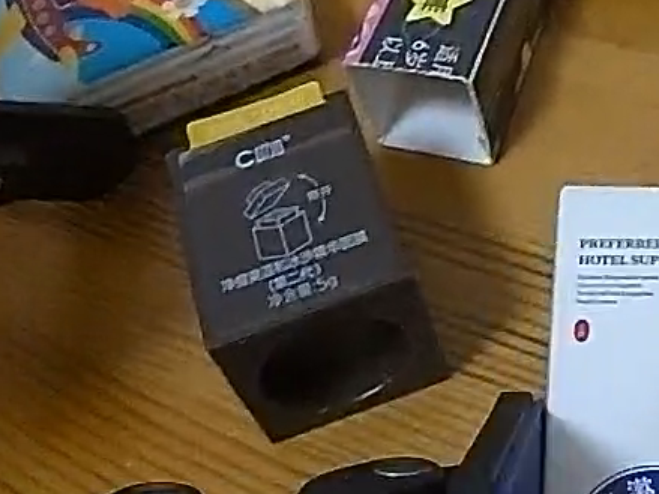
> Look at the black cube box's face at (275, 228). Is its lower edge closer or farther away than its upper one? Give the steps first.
Normal (right, down, forward): (-0.25, -0.55, -0.80)
Result: Closer
